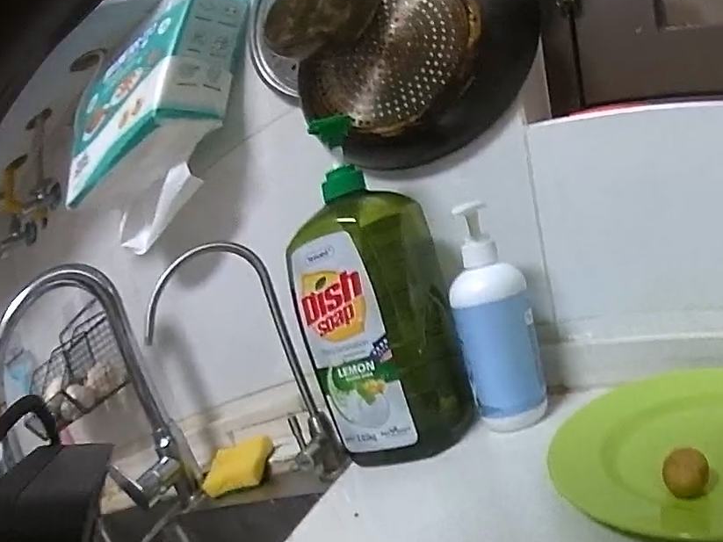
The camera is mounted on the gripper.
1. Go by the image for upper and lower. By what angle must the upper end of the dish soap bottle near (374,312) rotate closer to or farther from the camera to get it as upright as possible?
turn it closer to the camera by 3 deg
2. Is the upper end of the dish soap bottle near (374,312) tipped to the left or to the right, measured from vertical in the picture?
left
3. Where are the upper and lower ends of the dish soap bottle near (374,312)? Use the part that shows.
(340,165) and (420,459)
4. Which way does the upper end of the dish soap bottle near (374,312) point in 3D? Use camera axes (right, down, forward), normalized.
x=-0.30, y=-0.95, z=0.00
